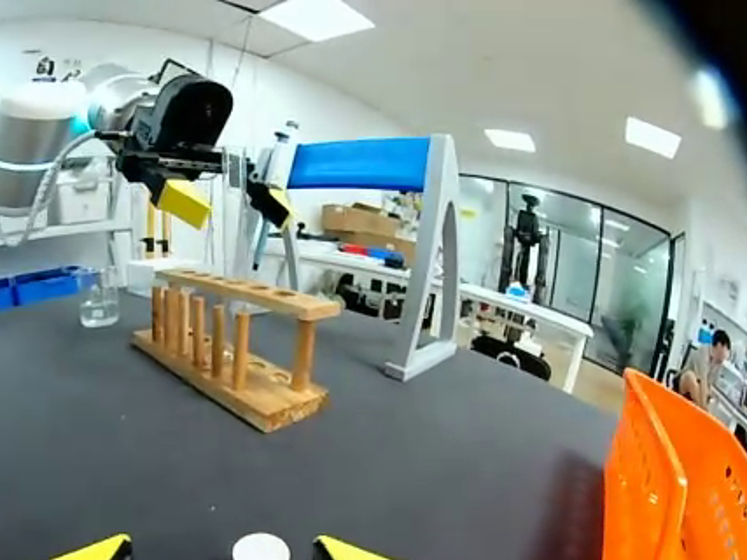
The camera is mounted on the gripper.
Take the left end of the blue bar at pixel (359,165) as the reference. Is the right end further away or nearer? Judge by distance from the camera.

nearer

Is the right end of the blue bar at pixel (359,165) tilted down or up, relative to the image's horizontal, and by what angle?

up by 1°

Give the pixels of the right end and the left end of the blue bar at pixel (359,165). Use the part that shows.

(433,167) and (284,169)

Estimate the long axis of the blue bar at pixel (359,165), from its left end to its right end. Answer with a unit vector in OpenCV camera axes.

x=0.84, y=0.17, z=-0.52

